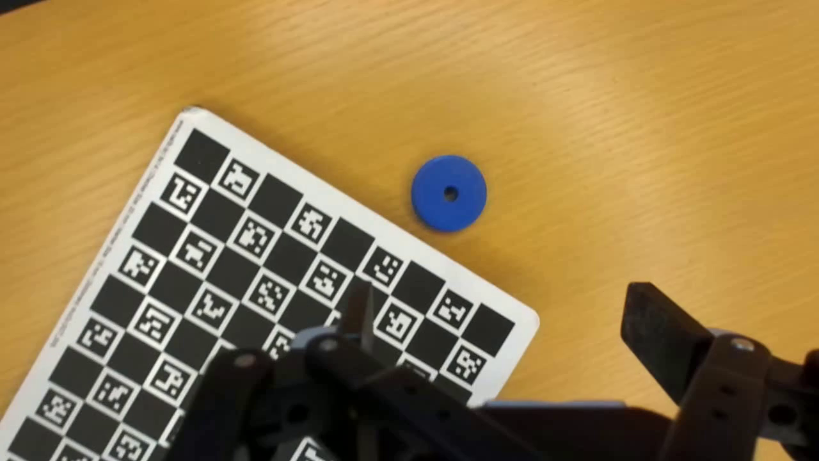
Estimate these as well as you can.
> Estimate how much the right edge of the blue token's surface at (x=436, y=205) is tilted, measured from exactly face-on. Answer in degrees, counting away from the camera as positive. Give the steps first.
Normal (right, down, forward): [0.02, 0.09, -1.00]
Result: 5
